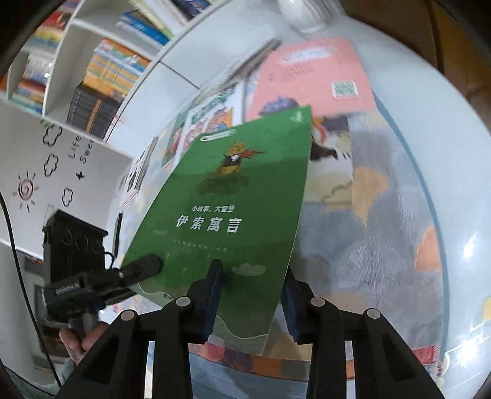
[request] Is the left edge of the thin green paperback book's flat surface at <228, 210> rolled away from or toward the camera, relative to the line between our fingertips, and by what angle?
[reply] 22° away from the camera
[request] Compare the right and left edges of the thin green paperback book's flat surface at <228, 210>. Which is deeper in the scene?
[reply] the left edge
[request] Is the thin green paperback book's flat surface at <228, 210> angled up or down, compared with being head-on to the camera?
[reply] up
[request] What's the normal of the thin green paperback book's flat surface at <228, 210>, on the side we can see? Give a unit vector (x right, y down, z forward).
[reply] (-0.38, -0.58, -0.72)
